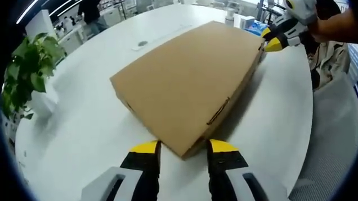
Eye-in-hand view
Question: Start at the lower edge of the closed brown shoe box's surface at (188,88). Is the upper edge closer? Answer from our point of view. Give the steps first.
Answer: Normal (right, down, forward): [-0.08, -0.54, -0.84]
Result: No

